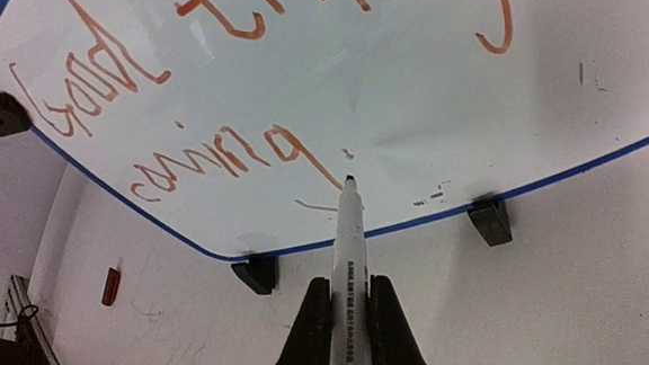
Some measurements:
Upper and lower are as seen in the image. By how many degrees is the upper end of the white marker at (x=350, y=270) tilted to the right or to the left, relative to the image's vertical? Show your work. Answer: Ends: upper (x=351, y=176); lower (x=348, y=364)
Result: to the right by 1°
